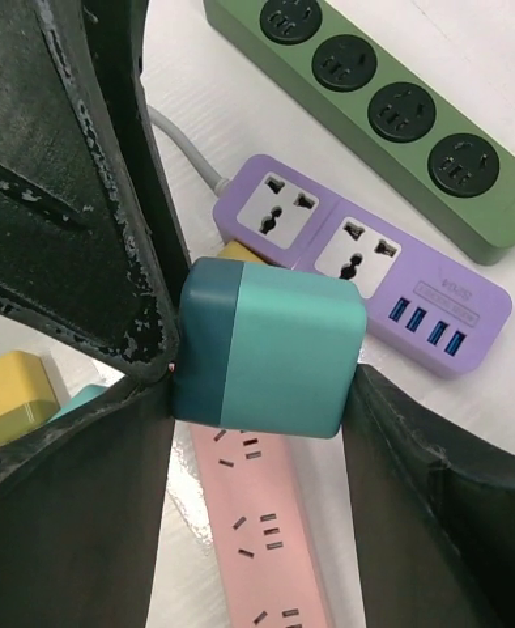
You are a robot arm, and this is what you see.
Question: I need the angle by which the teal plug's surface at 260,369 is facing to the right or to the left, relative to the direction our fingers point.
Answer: 2° right

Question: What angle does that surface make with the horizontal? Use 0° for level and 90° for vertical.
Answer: 35°

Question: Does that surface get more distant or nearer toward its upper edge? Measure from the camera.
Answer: nearer

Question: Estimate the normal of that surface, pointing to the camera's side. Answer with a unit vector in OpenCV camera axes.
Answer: x=0.01, y=0.37, z=-0.93

